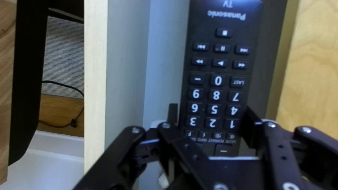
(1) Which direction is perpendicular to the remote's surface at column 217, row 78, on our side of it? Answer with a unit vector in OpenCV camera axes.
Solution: (0.01, 0.18, -0.98)
